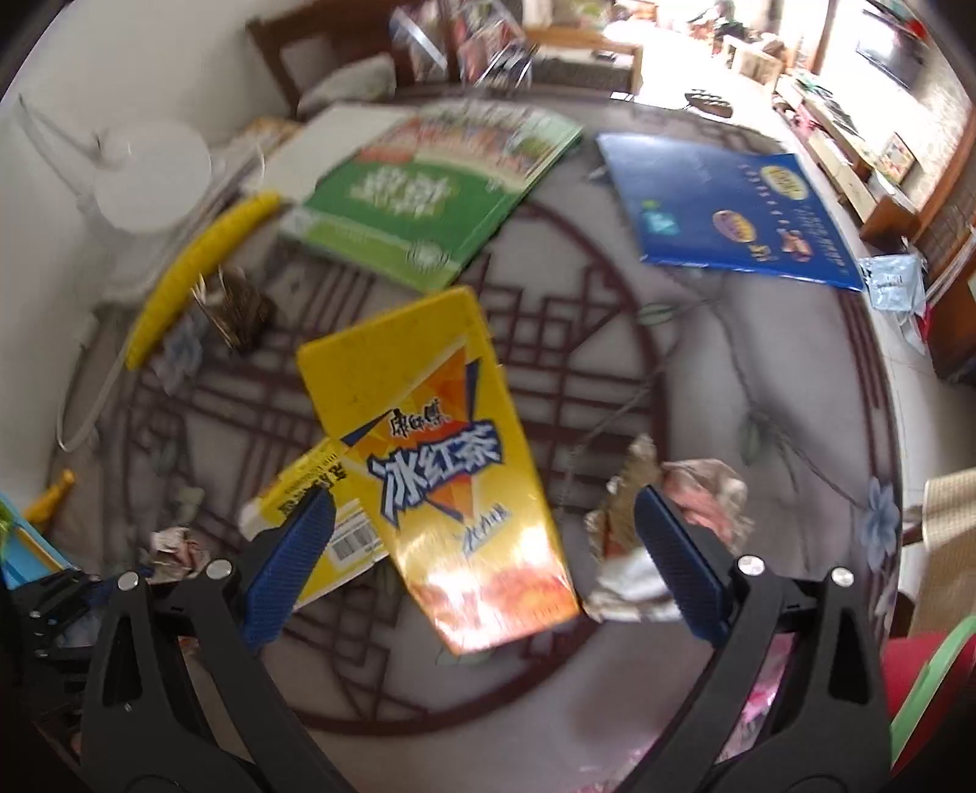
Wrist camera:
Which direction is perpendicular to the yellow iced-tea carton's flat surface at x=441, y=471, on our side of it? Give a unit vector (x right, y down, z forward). x=0.14, y=0.21, z=-0.97
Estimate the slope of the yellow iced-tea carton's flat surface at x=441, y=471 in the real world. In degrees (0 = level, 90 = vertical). 37°
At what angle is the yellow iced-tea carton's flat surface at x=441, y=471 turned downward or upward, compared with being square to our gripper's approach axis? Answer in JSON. {"direction": "up", "degrees": 5}
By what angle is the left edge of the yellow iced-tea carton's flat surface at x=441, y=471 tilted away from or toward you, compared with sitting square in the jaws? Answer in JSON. {"direction": "toward", "degrees": 7}
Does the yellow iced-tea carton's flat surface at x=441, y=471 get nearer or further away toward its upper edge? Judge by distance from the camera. nearer
